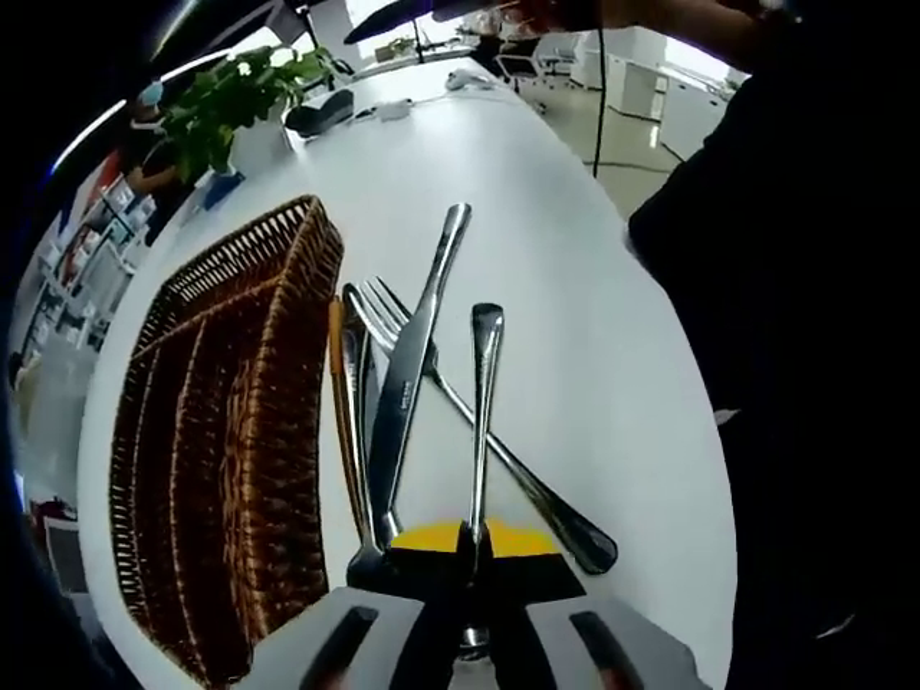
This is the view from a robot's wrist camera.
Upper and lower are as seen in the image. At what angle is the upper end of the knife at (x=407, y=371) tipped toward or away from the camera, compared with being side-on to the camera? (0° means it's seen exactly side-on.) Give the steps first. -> Ends: upper (x=463, y=203); lower (x=367, y=543)
Axis, lower to upper (right, down, forward): (0.19, -0.85, 0.49)
Result: Away from the camera by 32 deg
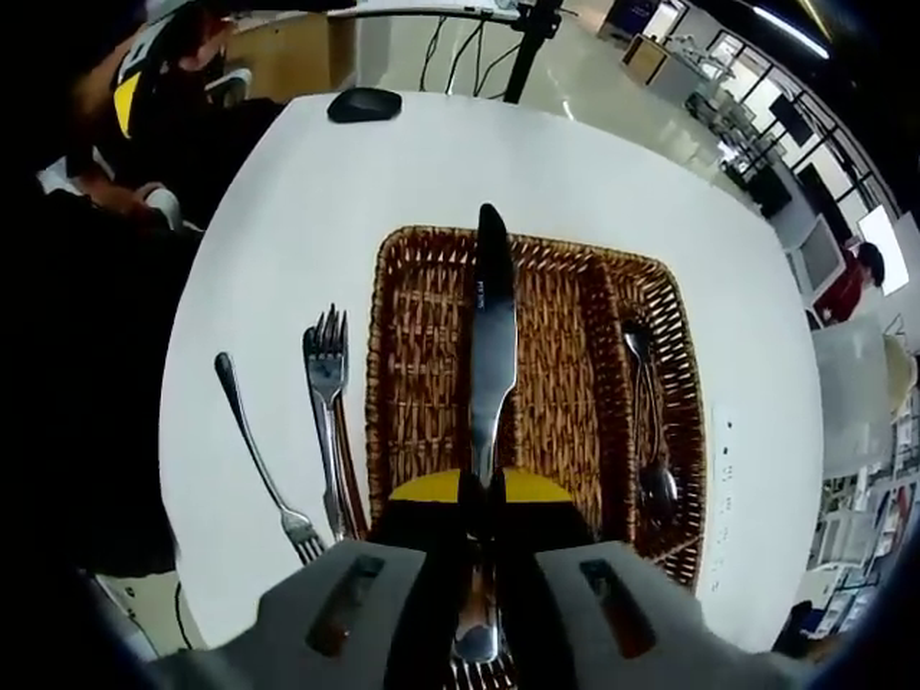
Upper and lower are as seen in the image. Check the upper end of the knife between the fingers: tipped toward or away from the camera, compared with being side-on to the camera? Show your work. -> Ends: upper (x=498, y=205); lower (x=483, y=487)
Axis, lower to upper (right, down, forward): (0.08, -0.95, 0.31)
Result: Away from the camera
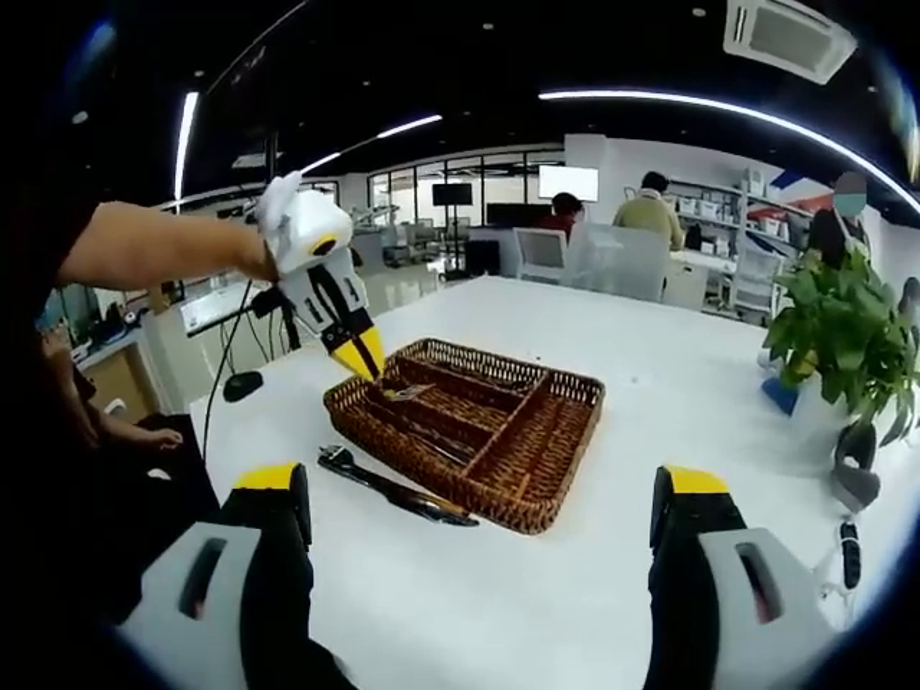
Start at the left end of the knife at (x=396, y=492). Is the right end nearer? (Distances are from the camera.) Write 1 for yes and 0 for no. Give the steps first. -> Ends: right (x=477, y=525); left (x=319, y=451)
Axis, left to right (right, down, forward): (0.90, 0.18, -0.39)
Result: 1
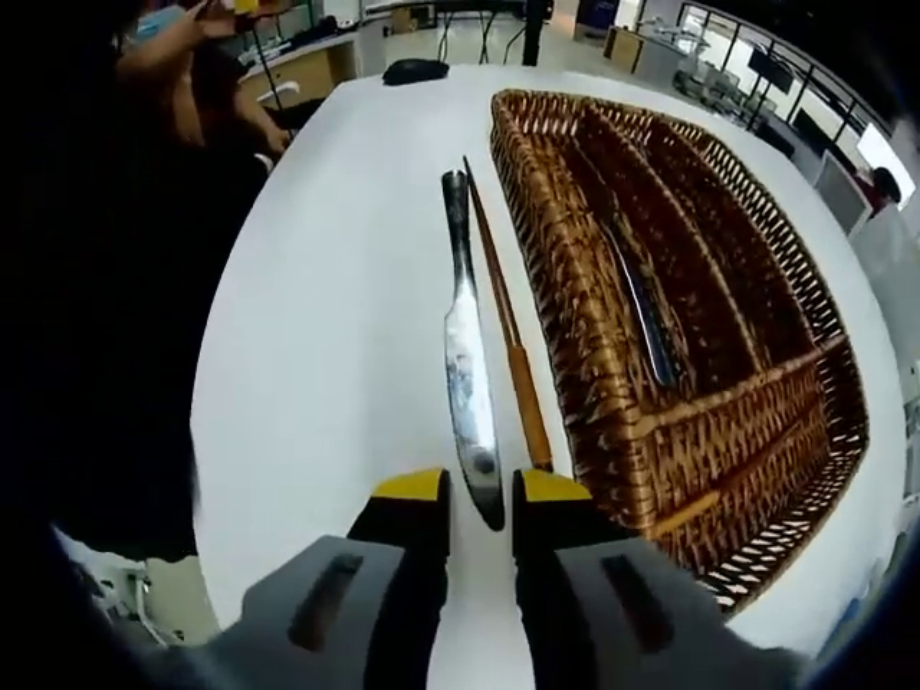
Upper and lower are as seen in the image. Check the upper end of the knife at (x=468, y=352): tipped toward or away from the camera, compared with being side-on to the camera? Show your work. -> Ends: upper (x=454, y=171); lower (x=484, y=531)
Axis, lower to upper (right, down, forward): (-0.07, -0.91, 0.40)
Result: Away from the camera
